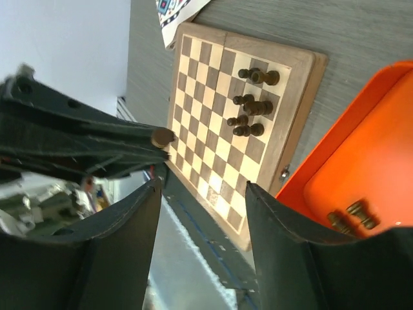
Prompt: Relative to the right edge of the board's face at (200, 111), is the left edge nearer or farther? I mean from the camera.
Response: farther

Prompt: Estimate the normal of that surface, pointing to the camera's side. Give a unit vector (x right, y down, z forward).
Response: x=-0.82, y=0.15, z=-0.56

